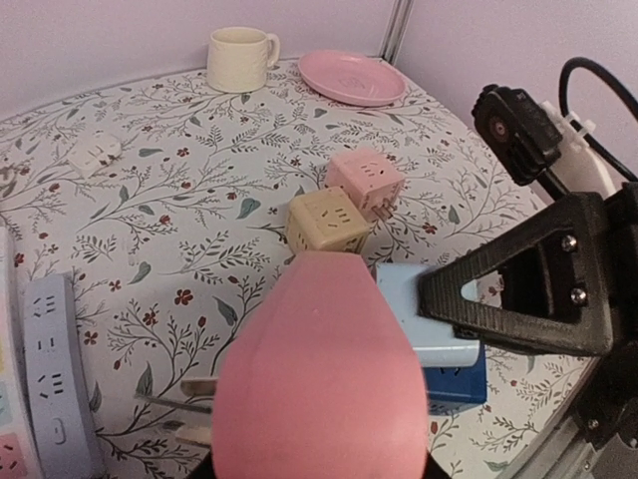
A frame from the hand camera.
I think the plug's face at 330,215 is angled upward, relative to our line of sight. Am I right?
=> yes
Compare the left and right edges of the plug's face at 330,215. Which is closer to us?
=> the left edge
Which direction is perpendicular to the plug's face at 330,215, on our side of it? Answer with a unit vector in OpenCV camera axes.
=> [0.18, -0.58, -0.79]
